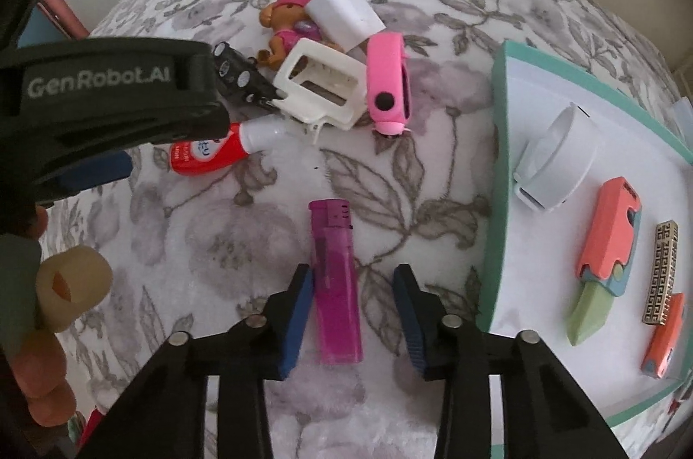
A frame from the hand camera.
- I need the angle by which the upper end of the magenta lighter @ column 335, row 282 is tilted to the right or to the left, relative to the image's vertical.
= to the left by 5°
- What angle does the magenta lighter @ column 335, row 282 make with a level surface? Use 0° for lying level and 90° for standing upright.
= 8°
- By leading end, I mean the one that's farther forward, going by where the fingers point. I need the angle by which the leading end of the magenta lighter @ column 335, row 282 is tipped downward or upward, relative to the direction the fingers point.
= upward by 68°
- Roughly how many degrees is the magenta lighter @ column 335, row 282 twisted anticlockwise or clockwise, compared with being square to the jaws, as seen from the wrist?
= anticlockwise by 5°
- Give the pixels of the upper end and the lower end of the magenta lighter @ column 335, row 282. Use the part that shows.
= column 329, row 199 and column 343, row 363
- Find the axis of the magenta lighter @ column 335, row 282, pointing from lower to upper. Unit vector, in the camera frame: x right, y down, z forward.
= (-0.07, -1.00, 0.03)
